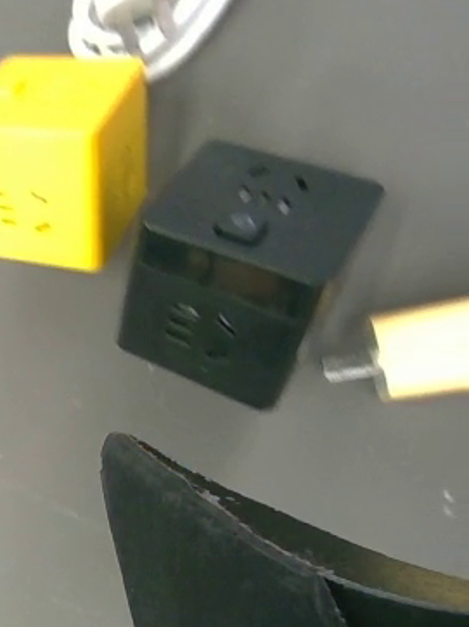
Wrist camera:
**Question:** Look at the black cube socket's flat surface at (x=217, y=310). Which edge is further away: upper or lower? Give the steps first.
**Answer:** Normal (right, down, forward): [-0.35, 0.55, -0.75]
Result: Lower.

